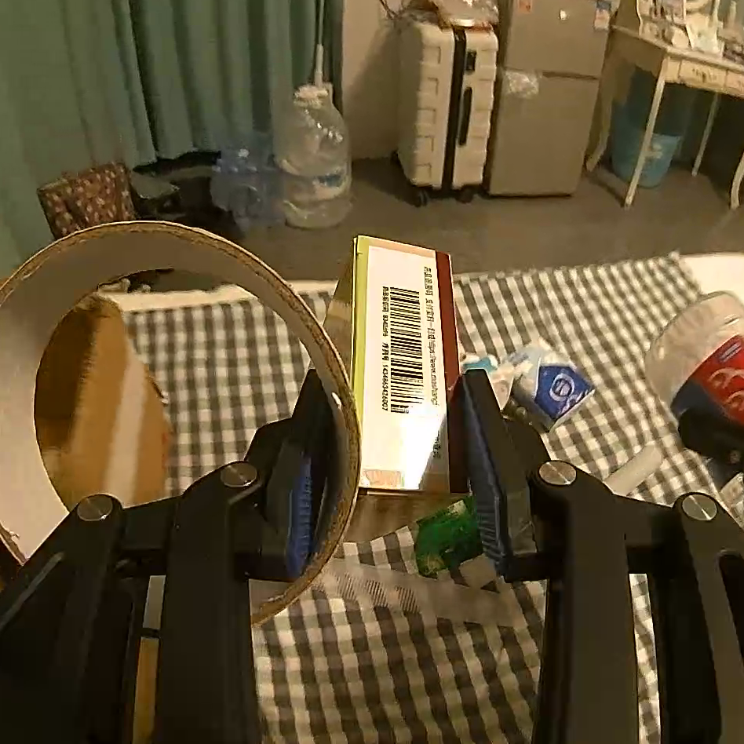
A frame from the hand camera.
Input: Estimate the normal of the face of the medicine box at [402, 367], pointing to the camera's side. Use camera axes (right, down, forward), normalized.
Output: x=0.24, y=-0.43, z=-0.87
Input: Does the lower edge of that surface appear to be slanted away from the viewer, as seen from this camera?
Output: no
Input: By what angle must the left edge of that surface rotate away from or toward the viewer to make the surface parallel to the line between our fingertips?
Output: turn it away from the viewer by 15 deg
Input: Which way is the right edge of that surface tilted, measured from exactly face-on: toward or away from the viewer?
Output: away from the viewer
